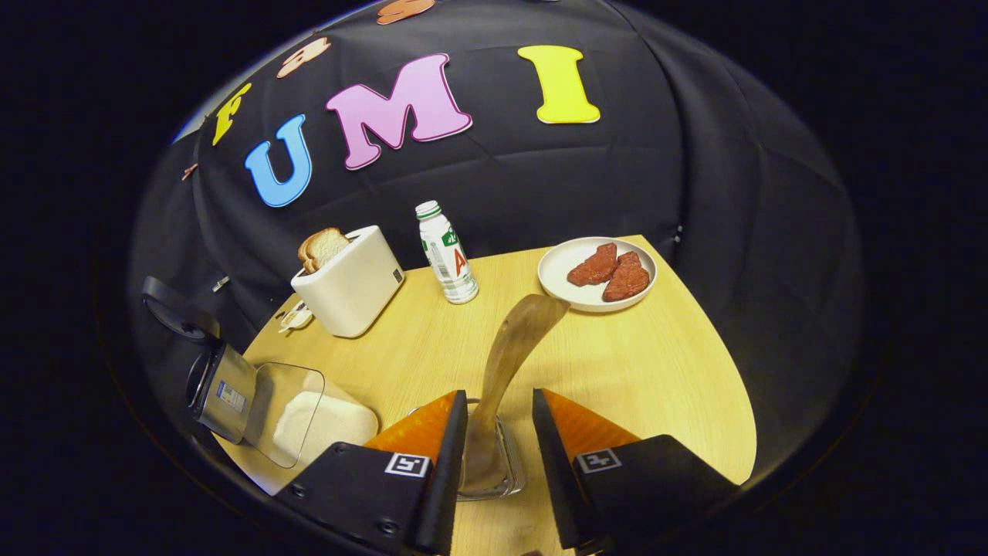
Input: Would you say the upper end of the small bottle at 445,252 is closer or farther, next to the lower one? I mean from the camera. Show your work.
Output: Ends: upper 423,202; lower 467,302
Axis, lower to upper (right, down, forward): x=-0.28, y=-0.86, z=-0.43
Result: closer
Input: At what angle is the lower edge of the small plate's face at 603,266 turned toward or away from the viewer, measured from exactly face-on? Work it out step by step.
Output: Normal (right, down, forward): x=-0.32, y=-0.77, z=-0.56
Result: toward the viewer by 53°
